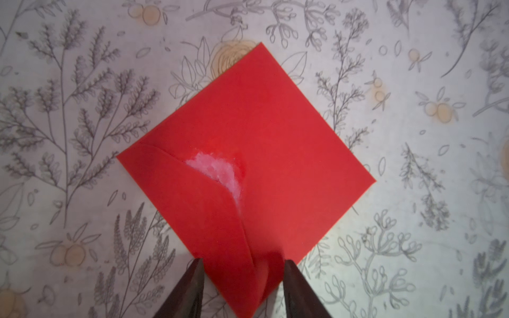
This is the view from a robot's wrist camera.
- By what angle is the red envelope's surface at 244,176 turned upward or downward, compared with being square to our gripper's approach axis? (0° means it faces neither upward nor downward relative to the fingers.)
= Upward by 33°
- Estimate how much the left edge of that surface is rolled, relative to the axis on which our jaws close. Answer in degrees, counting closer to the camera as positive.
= 5
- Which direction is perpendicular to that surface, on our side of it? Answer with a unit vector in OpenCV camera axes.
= x=0.12, y=-0.14, z=-0.98
